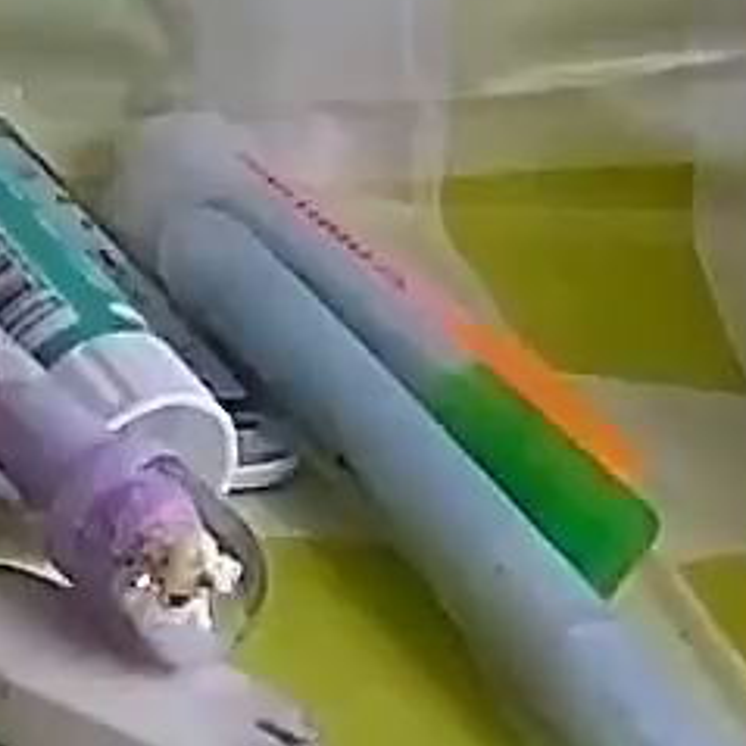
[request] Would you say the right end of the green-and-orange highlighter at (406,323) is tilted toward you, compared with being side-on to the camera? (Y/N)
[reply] Y
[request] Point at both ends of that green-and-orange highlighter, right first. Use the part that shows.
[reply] (652,546) and (149,111)
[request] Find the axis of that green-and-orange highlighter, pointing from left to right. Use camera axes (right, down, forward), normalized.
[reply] [0.64, 0.53, -0.56]
